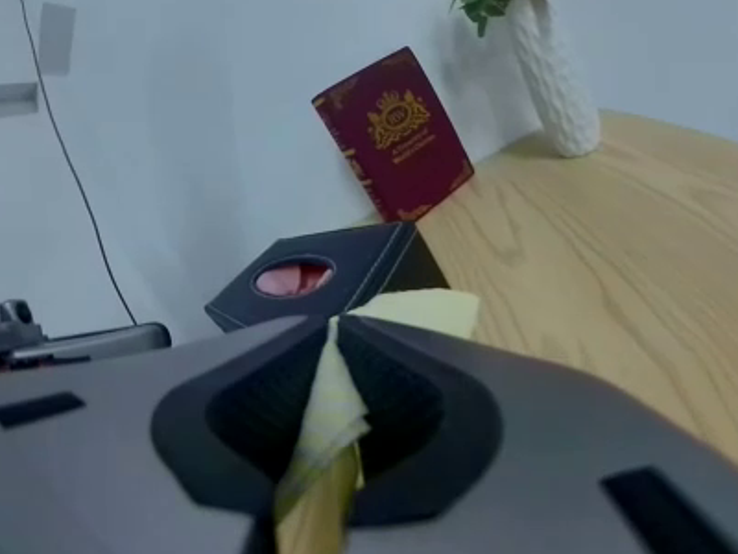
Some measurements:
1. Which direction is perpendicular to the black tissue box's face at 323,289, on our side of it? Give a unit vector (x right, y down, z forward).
(-0.48, -0.69, -0.54)
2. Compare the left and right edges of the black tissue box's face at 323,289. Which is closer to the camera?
right
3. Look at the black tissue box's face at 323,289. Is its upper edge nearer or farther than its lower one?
farther
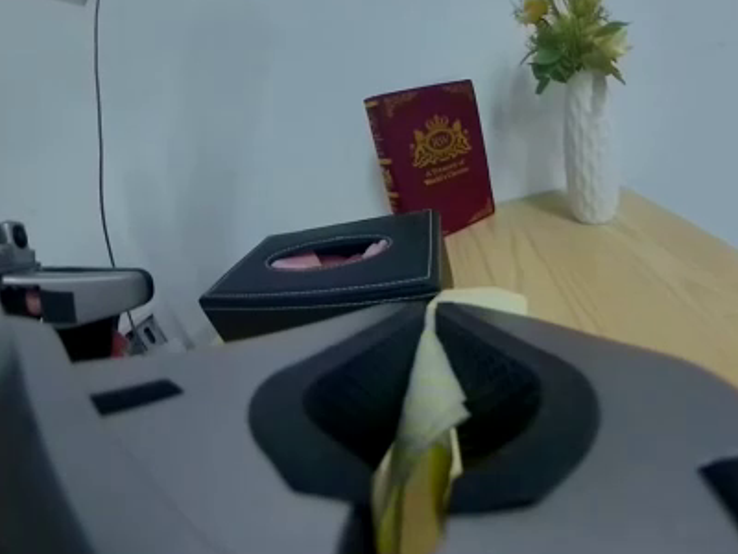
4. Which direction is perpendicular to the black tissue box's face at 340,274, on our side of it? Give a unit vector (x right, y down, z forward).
(-0.29, -0.80, -0.53)
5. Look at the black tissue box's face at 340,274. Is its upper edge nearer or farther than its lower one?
farther
